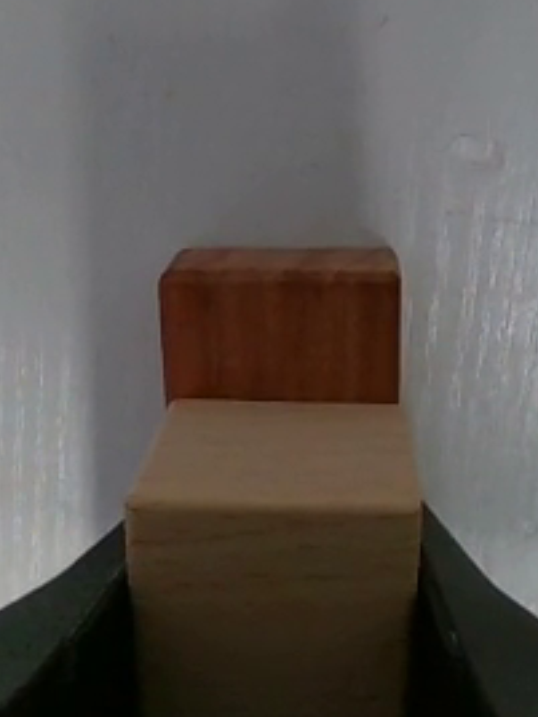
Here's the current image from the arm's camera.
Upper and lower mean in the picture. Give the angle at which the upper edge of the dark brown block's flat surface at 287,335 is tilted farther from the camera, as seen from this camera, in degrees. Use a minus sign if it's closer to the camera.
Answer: -13
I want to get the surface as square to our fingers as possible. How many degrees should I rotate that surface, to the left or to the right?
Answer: turn it 1° right
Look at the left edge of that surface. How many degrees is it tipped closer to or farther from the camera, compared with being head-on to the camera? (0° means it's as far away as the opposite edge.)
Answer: 4° farther
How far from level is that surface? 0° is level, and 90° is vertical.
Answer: 5°
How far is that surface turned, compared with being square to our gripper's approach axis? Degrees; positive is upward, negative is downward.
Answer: 34
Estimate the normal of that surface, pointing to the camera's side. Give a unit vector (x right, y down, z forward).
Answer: [-0.08, 0.25, -0.97]
